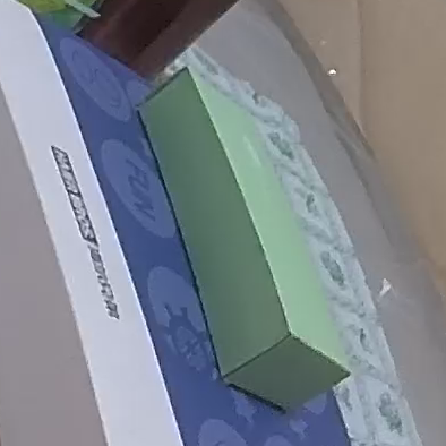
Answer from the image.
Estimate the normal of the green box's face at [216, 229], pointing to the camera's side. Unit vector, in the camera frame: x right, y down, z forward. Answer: [-0.49, -0.40, -0.78]
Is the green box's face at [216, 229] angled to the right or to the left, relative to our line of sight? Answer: Left.
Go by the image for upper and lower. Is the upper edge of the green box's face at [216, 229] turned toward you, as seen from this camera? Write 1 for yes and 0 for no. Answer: 0
